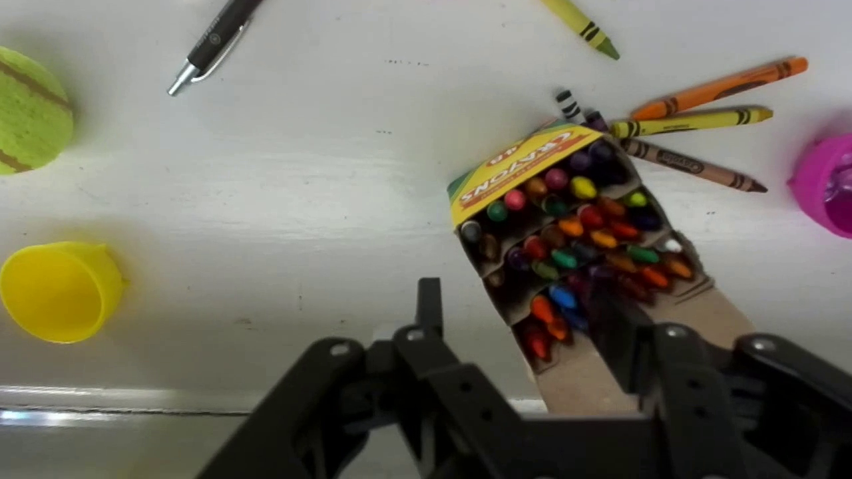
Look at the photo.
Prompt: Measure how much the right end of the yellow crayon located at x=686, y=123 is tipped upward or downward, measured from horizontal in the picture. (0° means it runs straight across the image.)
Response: Upward by 7 degrees

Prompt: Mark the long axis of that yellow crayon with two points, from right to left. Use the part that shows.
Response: x=773, y=112 and x=611, y=131

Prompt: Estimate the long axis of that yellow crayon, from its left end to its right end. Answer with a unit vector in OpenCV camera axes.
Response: [0.99, -0.11, -0.05]

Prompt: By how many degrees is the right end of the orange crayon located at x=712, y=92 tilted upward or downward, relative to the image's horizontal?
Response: Upward by 18 degrees

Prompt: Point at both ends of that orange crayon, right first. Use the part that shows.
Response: x=807, y=61 and x=632, y=117

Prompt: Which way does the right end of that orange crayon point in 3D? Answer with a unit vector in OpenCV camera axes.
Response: [0.95, -0.29, -0.12]

